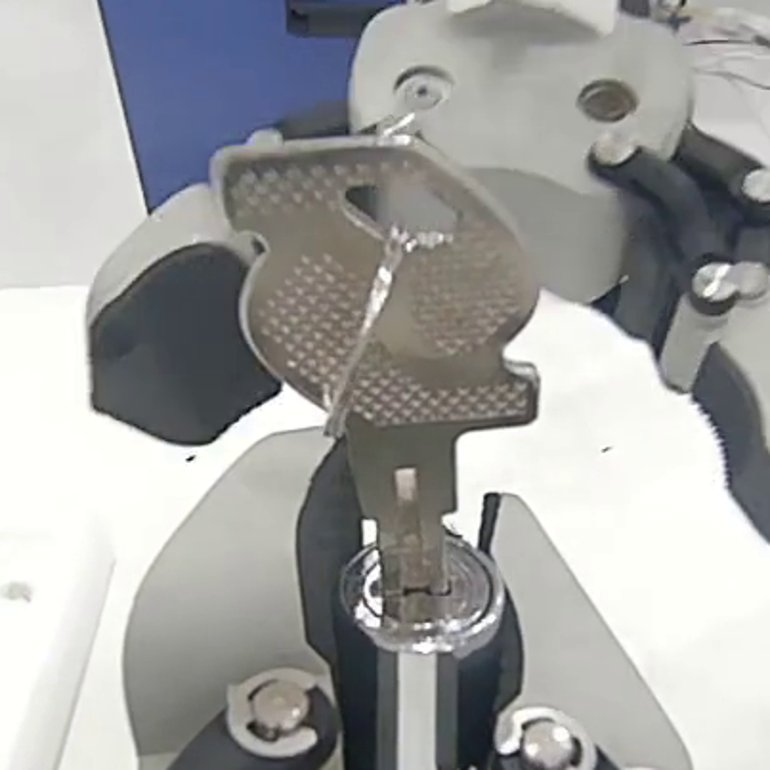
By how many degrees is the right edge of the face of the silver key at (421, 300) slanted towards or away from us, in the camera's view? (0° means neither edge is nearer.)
Towards us by 1 degree.
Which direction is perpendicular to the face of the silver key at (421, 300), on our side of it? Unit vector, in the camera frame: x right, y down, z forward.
x=-0.05, y=0.10, z=-0.99
